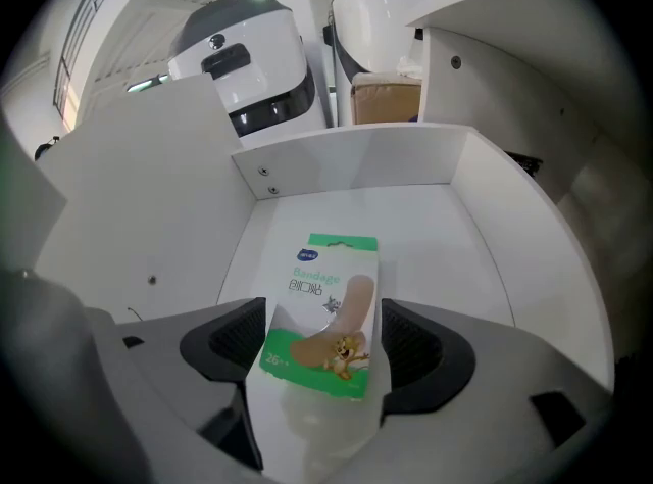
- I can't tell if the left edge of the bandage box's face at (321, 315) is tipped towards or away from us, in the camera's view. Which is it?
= Away.
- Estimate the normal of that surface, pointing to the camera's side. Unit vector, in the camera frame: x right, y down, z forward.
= (-0.15, -0.51, -0.85)
